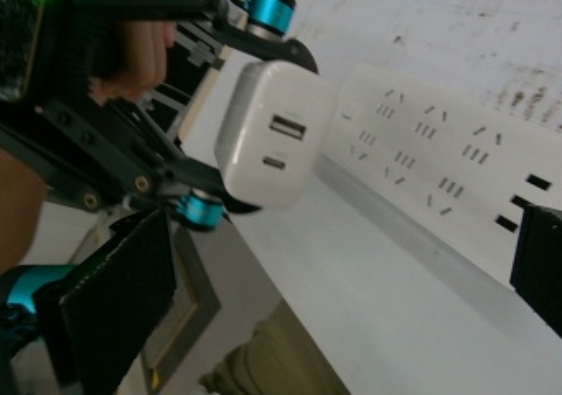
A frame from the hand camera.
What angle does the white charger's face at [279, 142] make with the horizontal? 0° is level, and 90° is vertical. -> 68°.
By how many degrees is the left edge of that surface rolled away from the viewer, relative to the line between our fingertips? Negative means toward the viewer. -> -14
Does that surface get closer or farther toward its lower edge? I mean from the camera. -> Farther.
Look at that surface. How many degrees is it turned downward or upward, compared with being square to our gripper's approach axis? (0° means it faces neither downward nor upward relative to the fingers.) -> Down by 3°.
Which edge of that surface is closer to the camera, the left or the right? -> Left.
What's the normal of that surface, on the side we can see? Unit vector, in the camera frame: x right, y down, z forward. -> (0.18, 0.35, -0.92)
